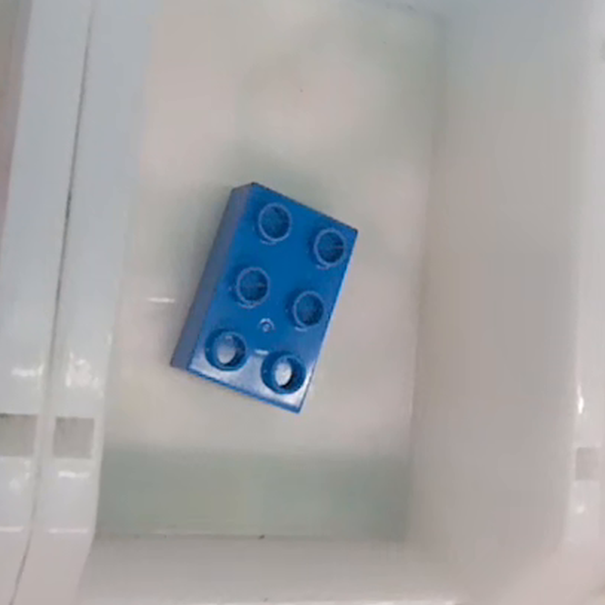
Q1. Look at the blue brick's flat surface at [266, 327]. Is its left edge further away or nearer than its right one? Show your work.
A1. Normal (right, down, forward): (0.36, 0.01, -0.93)
Result: nearer

